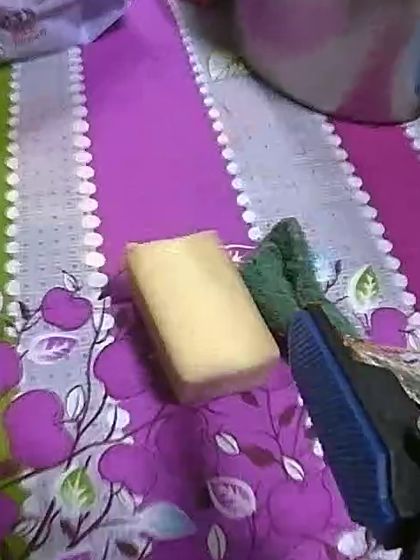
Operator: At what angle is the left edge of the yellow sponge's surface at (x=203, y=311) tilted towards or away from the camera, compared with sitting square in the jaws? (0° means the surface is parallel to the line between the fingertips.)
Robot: Away by 1°
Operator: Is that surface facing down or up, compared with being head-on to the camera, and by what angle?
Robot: Up by 23°
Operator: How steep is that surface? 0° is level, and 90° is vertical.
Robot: 6°
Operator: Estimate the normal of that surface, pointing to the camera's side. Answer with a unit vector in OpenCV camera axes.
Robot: [0.10, -0.44, -0.89]
